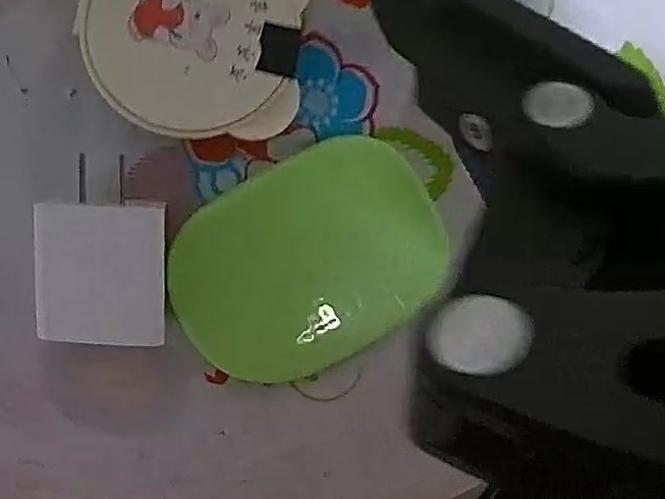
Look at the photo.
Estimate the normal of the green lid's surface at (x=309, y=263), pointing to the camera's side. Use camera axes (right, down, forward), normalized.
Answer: x=0.24, y=0.17, z=-0.95
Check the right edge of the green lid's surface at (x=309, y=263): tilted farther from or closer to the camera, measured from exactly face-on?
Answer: farther
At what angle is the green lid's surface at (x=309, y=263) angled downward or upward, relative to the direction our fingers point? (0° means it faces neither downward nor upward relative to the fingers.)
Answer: up by 39°
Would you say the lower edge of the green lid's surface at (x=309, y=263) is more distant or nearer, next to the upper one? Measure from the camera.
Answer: more distant
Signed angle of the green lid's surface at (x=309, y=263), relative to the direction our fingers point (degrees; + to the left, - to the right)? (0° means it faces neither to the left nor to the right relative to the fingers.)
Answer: -2
